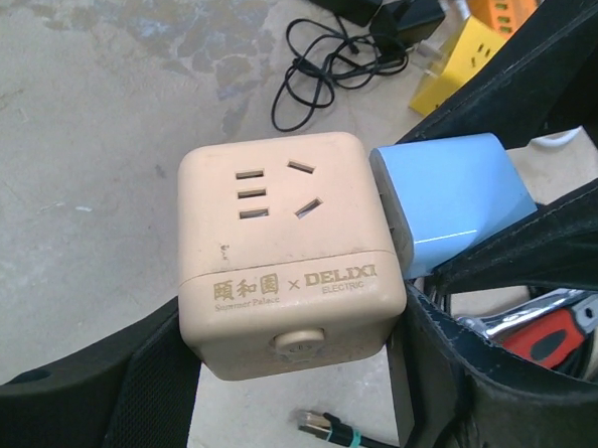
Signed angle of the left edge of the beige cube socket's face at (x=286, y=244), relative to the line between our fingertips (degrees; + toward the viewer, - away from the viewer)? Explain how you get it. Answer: Normal (right, down, forward): x=-0.01, y=-0.48, z=-0.88
Line between the fingertips: x=1.00, y=0.01, z=-0.05
Result: 2
